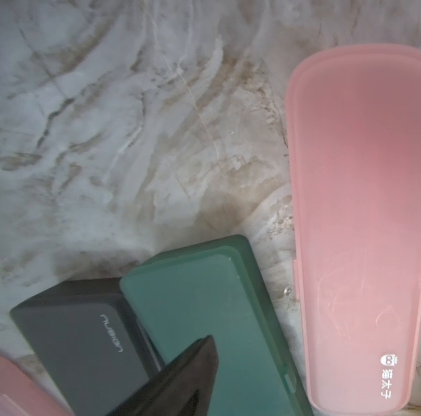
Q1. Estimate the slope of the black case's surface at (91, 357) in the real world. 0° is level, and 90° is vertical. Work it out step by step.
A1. Normal (right, down, forward): [-0.44, 0.31, -0.85]
Up: [-0.45, 0.31, -0.84]
Result: 1 degree

